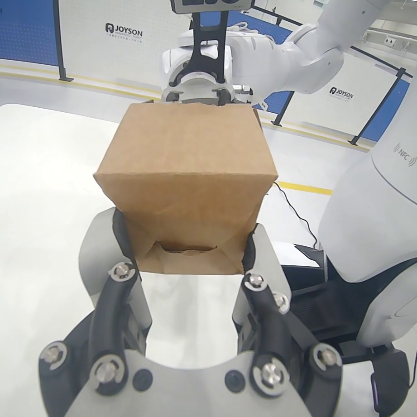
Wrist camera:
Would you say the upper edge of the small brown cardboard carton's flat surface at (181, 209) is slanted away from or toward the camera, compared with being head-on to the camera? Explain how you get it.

Normal (right, down, forward): [0.01, 0.72, -0.69]
Result: Toward

